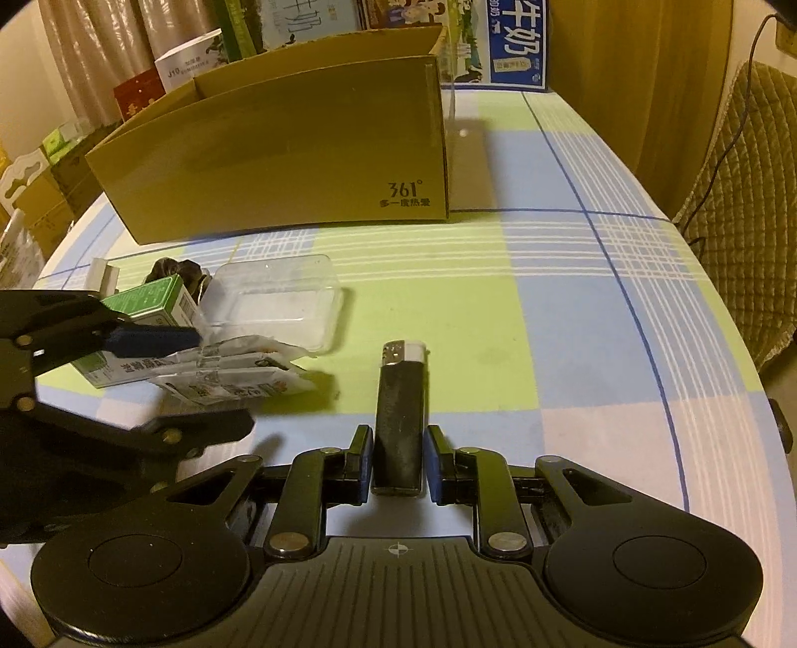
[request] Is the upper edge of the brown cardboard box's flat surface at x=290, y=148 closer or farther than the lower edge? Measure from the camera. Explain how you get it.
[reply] Normal (right, down, forward): x=-0.14, y=0.79, z=-0.59
Result: Closer.
